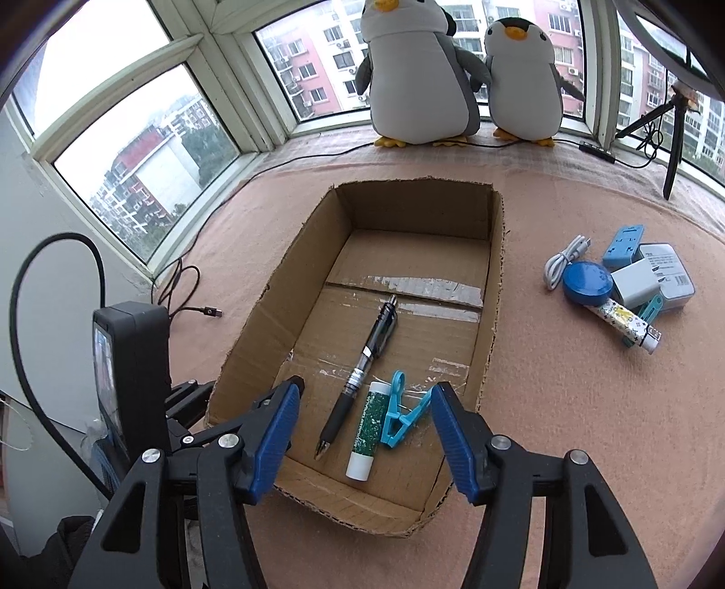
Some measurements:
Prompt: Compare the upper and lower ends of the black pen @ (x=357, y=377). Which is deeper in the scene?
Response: Upper.

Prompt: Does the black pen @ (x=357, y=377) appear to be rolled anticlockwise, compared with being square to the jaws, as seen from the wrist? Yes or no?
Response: No.

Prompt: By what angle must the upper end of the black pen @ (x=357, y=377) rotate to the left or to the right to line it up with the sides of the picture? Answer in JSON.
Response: {"turn": "left", "degrees": 26}

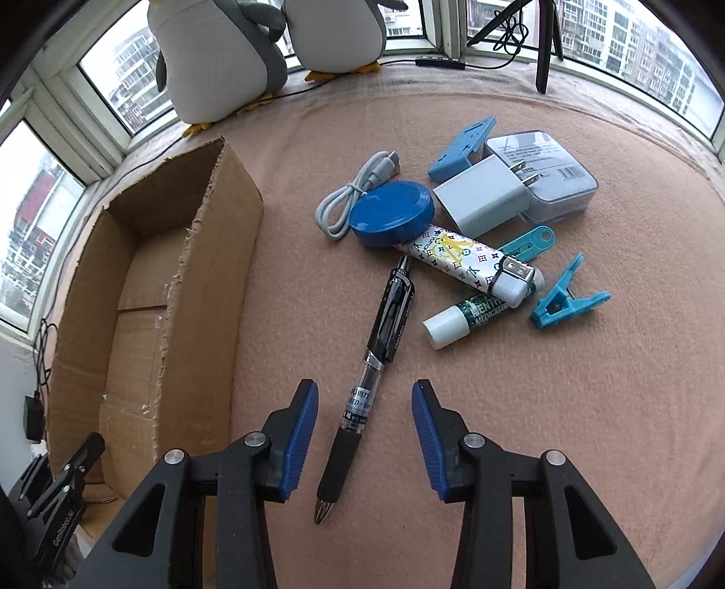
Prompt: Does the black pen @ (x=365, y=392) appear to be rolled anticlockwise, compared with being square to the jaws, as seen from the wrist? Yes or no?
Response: No.

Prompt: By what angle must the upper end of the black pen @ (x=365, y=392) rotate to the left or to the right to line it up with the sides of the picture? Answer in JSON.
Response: {"turn": "left", "degrees": 20}

